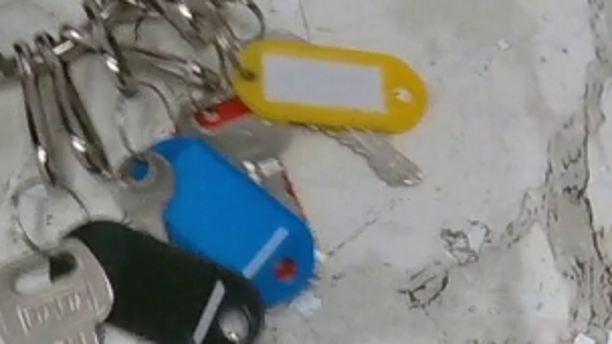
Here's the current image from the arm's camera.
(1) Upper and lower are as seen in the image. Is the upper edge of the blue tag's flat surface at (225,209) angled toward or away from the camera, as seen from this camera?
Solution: away from the camera
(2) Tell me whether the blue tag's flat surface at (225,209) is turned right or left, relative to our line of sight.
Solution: left
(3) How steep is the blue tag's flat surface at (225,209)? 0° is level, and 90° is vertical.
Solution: 18°
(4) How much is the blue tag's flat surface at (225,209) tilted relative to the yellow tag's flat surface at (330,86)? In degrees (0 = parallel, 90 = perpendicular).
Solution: 21°
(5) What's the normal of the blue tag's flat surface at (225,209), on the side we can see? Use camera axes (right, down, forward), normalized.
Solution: x=-0.23, y=-0.43, z=-0.87
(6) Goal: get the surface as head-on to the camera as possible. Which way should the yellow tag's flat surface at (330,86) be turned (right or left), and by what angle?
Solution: turn it left by 12°
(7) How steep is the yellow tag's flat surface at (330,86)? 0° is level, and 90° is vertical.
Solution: 5°
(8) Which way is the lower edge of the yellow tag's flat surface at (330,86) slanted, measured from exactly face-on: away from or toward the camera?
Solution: toward the camera
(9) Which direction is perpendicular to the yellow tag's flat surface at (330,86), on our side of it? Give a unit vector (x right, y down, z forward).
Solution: x=0.14, y=-0.46, z=-0.88
